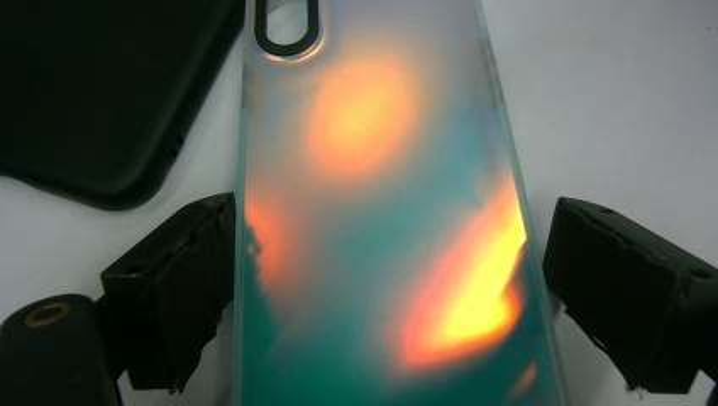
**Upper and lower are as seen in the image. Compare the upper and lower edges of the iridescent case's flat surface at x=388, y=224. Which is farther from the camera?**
Upper.

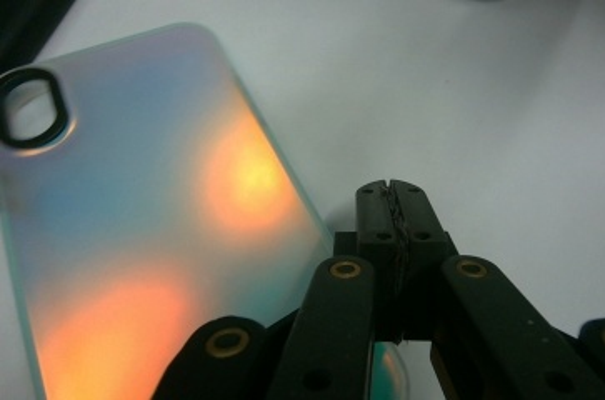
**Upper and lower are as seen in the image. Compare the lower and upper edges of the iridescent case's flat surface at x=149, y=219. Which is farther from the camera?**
Upper.

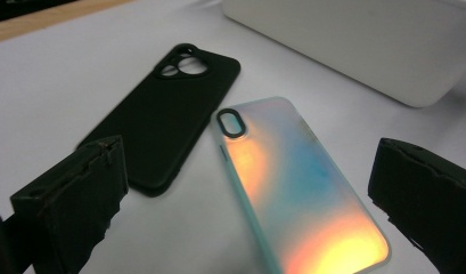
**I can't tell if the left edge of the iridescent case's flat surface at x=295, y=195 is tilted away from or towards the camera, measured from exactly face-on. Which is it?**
Towards.

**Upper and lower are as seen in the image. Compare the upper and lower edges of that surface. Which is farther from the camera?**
Upper.

